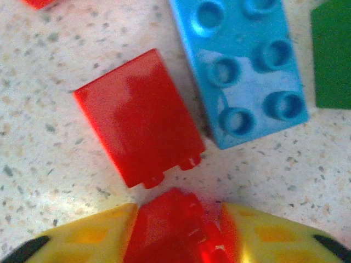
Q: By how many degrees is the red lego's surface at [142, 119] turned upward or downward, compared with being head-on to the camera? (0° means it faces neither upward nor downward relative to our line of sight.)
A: downward by 5 degrees
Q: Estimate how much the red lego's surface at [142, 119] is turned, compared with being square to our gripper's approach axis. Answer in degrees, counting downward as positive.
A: -17
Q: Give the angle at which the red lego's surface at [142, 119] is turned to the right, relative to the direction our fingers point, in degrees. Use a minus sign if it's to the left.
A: 2
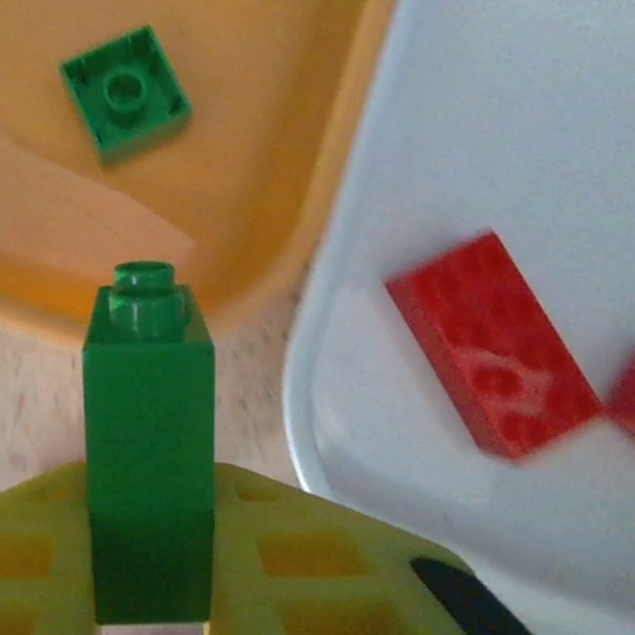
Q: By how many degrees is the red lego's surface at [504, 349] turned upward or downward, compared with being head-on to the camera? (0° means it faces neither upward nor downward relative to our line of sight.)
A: 0 degrees
